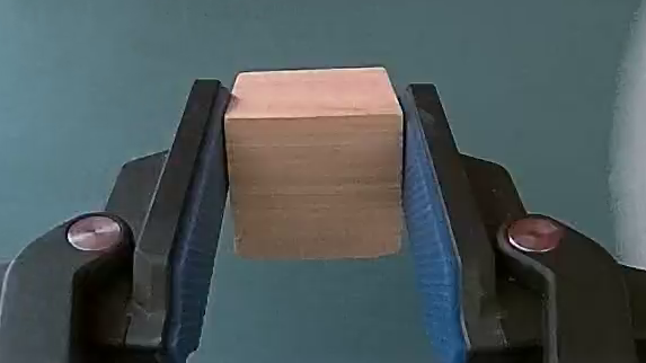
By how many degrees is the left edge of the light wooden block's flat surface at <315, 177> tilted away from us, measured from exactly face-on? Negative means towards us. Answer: 0
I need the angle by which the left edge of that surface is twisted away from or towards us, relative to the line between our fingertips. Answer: 0°
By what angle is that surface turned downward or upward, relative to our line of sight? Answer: Downward by 32°
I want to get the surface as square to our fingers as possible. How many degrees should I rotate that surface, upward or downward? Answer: Turn it downward by 5°
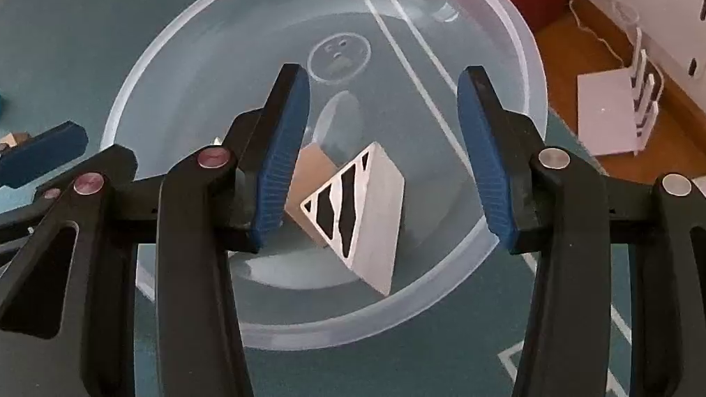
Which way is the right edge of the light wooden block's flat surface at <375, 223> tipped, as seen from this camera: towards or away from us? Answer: Away from us
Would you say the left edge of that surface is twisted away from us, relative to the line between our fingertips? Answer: No
